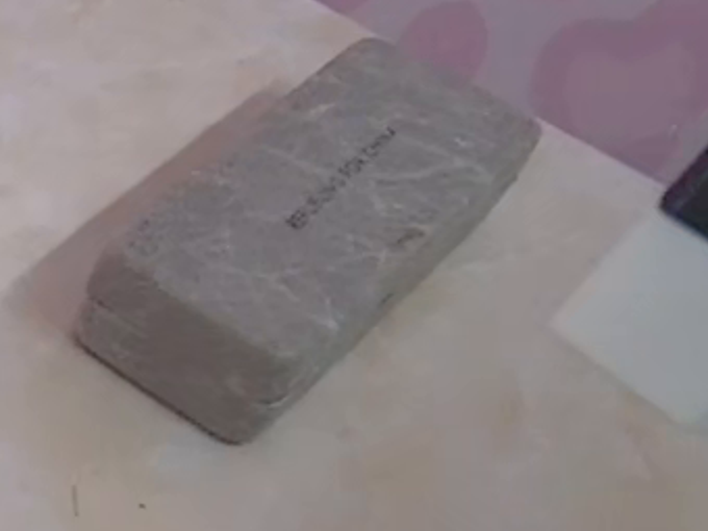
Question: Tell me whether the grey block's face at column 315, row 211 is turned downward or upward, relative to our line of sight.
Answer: upward

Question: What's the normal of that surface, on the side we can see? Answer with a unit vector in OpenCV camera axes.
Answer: [0.42, -0.73, -0.54]

